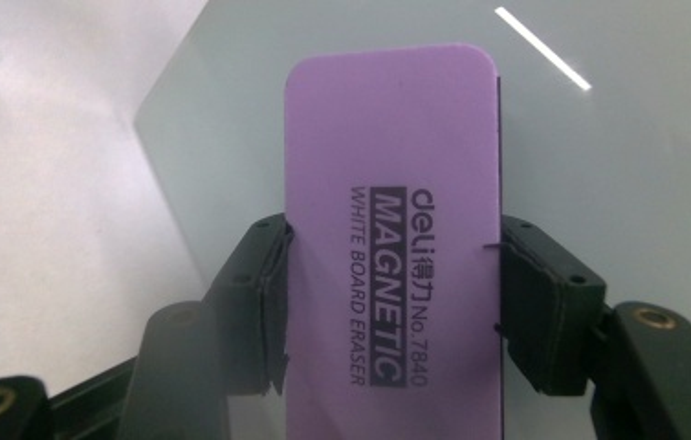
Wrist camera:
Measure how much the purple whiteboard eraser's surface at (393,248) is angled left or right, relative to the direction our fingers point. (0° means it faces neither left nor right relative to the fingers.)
Left by 10 degrees.
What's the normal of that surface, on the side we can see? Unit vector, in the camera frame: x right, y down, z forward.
[-0.17, -0.08, -0.98]
